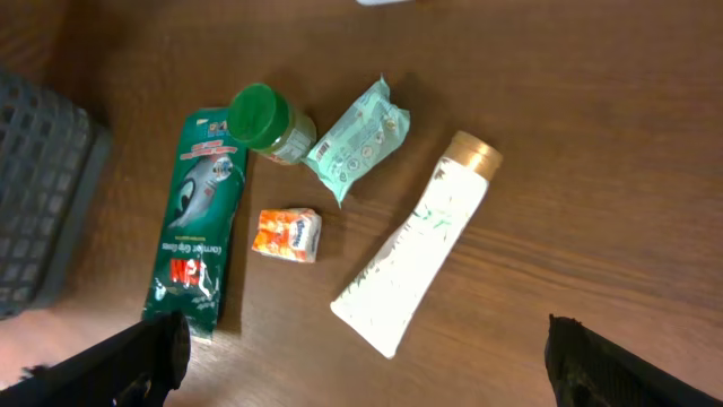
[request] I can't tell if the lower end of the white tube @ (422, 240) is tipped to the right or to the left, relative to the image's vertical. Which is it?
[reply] left
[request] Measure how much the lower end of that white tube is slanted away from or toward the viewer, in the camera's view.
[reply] away by 10 degrees
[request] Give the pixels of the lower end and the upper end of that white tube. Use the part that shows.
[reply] (359, 337) and (485, 143)
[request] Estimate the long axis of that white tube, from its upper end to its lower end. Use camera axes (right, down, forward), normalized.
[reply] [-0.51, 0.84, 0.16]
